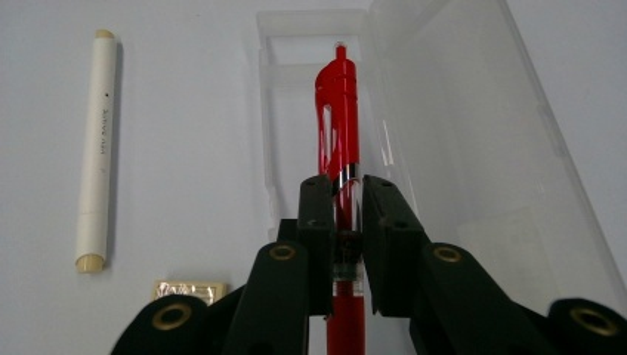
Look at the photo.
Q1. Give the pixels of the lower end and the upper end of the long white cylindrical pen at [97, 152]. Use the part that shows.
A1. [88, 272] and [106, 30]

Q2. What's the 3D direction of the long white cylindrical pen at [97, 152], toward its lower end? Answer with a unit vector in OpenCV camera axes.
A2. (0.16, 0.93, -0.33)

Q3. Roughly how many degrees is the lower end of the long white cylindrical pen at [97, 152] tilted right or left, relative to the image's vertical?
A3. 4° left

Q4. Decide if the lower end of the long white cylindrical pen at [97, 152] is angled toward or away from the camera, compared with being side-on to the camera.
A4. toward

